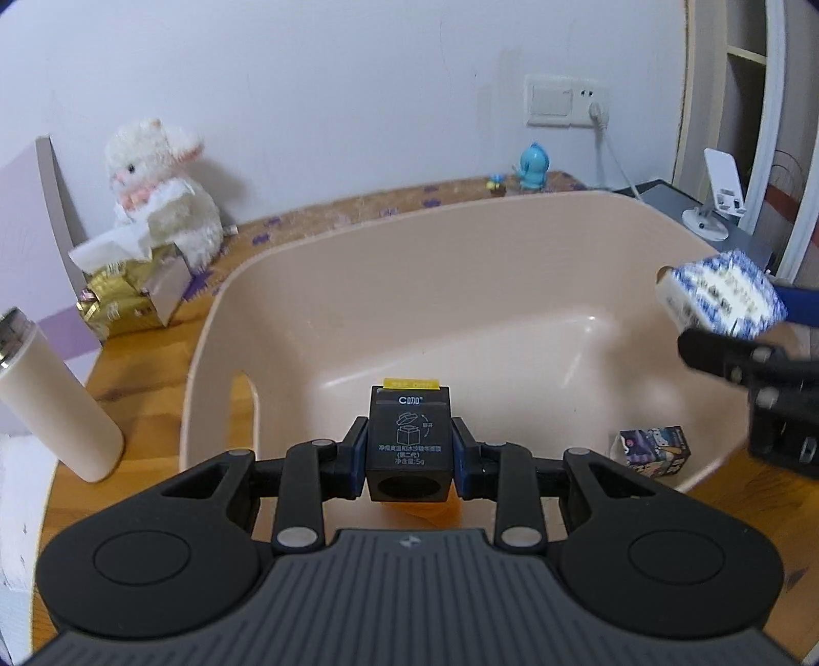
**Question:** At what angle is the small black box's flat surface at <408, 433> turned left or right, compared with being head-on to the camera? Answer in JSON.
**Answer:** {"direction": "left", "degrees": 1}

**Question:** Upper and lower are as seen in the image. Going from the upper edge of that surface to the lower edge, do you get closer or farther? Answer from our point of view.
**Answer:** closer

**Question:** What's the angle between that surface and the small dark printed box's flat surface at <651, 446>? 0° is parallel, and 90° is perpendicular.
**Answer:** 4 deg

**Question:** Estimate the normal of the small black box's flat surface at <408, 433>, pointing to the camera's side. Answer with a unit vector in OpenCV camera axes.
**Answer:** x=-0.01, y=-0.72, z=-0.70

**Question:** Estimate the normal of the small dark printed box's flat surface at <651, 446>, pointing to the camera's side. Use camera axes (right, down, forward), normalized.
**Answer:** x=-0.06, y=-0.75, z=-0.66

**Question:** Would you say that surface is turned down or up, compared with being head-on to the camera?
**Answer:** up

